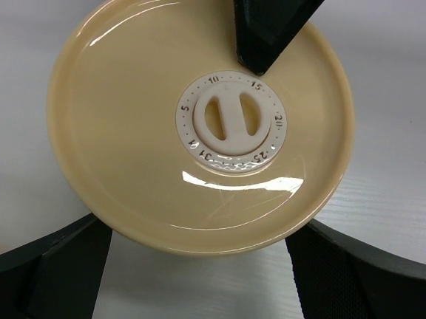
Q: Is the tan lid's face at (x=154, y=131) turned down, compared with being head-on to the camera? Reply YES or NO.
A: NO
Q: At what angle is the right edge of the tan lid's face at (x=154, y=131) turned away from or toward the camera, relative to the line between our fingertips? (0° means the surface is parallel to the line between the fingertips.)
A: away from the camera by 4°
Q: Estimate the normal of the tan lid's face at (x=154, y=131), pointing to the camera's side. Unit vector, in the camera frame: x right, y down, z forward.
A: x=0.12, y=-0.30, z=-0.95
